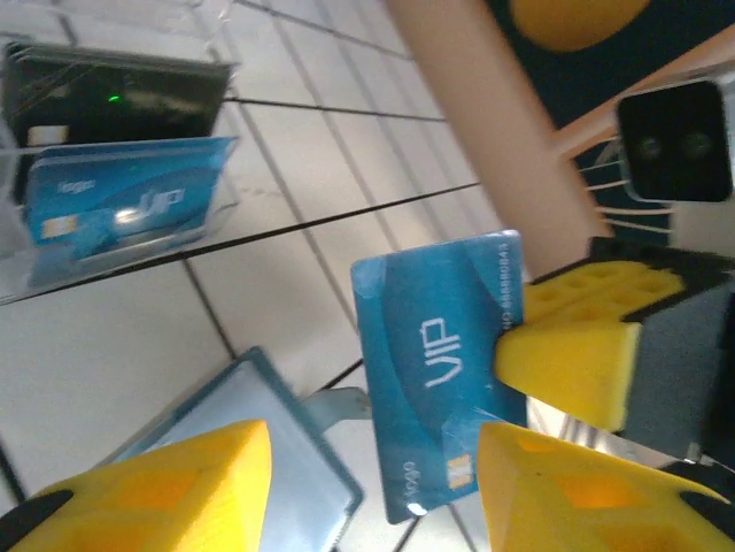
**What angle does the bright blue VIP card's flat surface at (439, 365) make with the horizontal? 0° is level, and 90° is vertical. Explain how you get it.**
Normal (right, down, forward): x=0.34, y=0.17, z=-0.92
Up: x=0.72, y=-0.40, z=-0.57
Result: 46°

